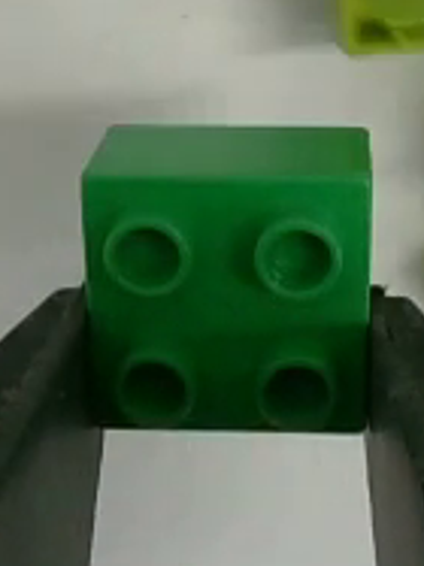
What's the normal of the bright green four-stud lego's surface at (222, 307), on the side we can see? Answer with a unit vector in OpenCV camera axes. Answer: x=-0.08, y=0.36, z=-0.93
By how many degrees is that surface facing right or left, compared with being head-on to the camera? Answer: left by 5°
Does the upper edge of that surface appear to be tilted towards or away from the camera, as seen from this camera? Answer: towards
